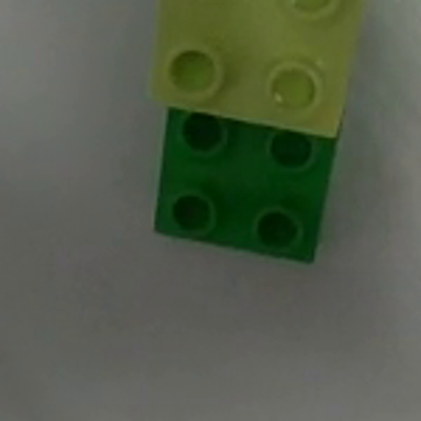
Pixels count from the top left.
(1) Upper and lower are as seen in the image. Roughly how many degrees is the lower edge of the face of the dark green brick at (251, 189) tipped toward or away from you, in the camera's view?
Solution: Away from me by 26°.
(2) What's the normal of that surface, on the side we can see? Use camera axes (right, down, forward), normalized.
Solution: (-0.16, 0.46, -0.88)
